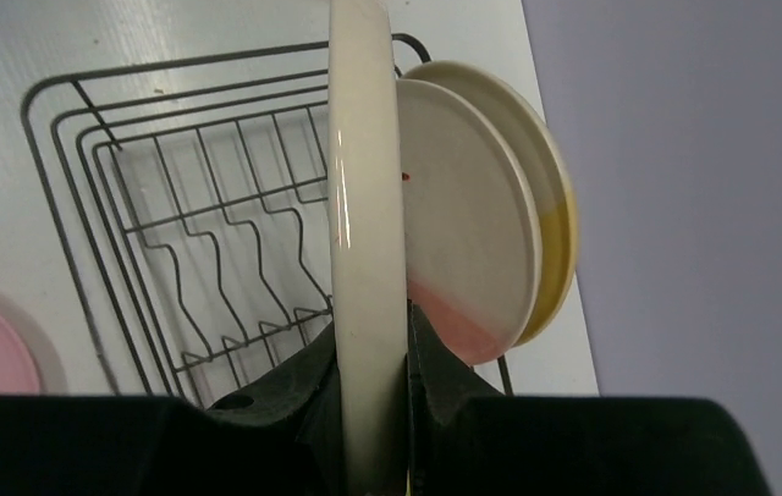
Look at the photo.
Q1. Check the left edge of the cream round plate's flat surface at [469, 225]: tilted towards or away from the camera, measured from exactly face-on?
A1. away

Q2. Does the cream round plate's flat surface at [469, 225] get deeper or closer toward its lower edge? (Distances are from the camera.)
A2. deeper

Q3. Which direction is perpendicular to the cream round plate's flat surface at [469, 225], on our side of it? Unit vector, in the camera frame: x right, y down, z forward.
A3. x=-0.76, y=0.25, z=-0.60

